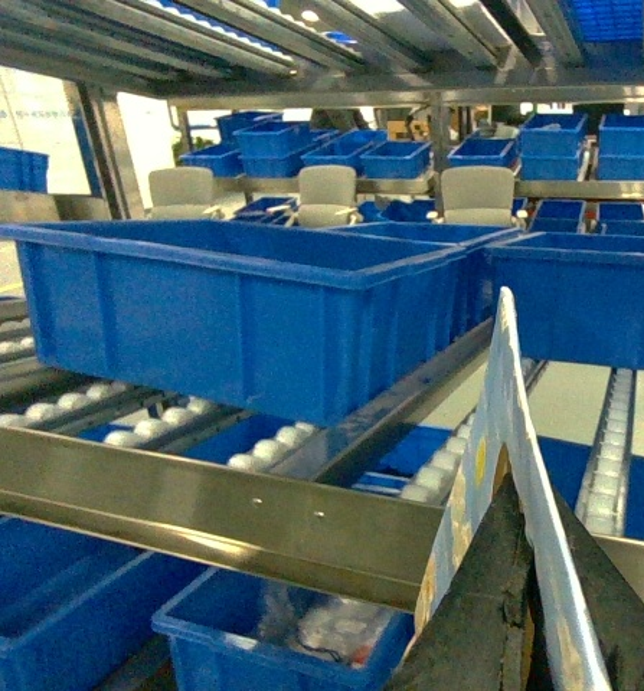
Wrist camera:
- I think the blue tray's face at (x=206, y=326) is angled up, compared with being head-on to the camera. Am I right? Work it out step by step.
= Normal (right, down, forward): (-0.54, 0.30, -0.79)
Result: No.
